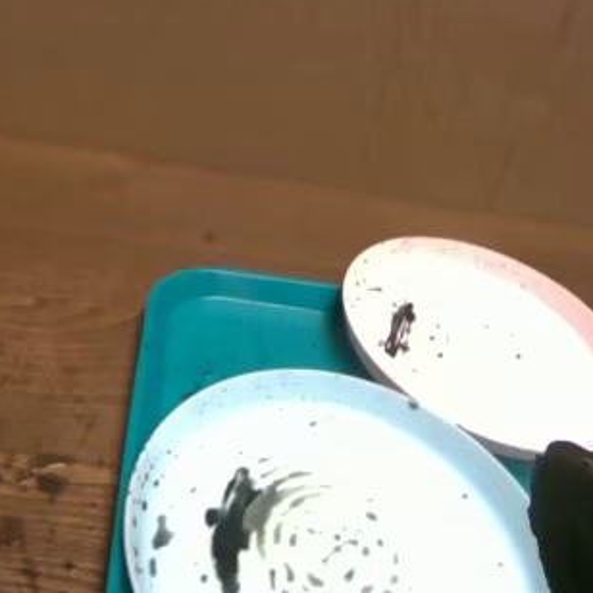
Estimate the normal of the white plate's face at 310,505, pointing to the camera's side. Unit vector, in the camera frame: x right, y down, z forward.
x=0.23, y=-0.80, z=-0.55
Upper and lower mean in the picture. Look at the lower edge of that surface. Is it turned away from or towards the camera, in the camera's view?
Towards the camera.
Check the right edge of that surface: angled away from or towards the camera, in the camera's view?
Away from the camera.
